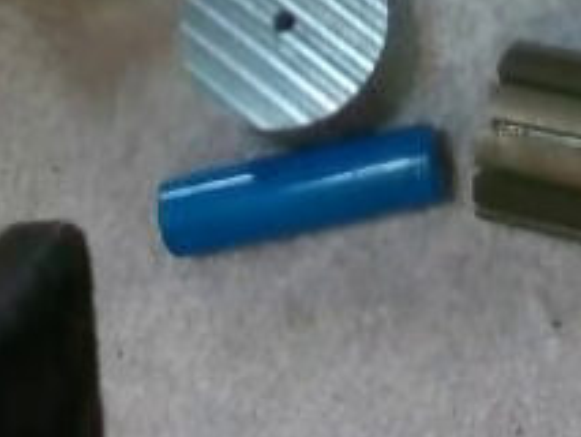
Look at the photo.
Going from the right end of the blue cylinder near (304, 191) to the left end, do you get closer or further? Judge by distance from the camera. Further.
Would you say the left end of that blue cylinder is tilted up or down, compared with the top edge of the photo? Down.
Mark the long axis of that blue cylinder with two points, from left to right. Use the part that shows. (159, 226) and (444, 158)
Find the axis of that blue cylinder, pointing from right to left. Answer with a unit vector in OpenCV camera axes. [-0.94, 0.21, 0.28]
